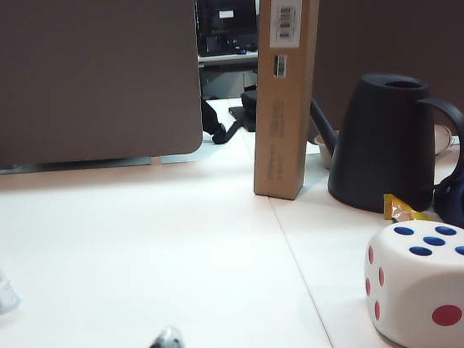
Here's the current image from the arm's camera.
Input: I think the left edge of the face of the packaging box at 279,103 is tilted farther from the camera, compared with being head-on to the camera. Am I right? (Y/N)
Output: Y
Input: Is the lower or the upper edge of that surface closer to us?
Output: upper
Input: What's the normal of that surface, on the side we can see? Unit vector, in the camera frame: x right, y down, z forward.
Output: [-0.41, 0.31, -0.86]
